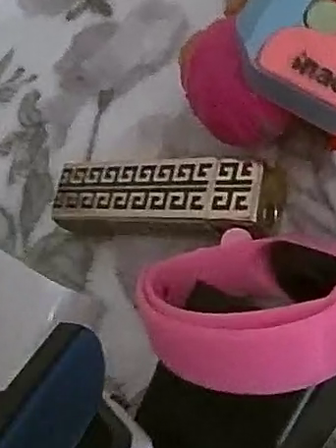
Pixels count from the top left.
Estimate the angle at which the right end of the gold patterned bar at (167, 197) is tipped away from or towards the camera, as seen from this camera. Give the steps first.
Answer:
Ends: right (284, 193); left (50, 200)
Axis, left to right (right, down, forward): [0.81, -0.01, -0.58]
Result: towards the camera by 37 degrees
